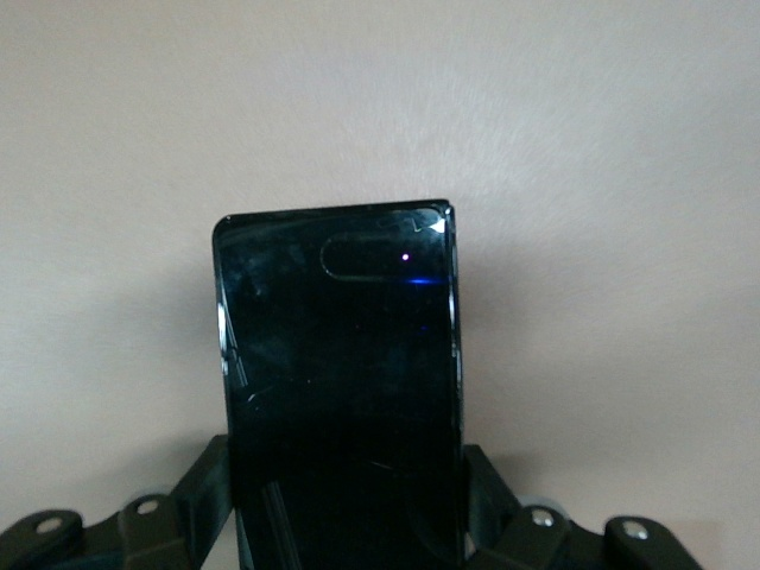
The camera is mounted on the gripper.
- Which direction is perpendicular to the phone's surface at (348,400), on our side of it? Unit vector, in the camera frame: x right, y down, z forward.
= (-0.09, 0.08, -0.99)
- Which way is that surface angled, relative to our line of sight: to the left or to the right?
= Left.
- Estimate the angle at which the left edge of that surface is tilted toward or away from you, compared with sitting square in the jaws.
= Away by 6°.
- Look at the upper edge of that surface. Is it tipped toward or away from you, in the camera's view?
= Toward.
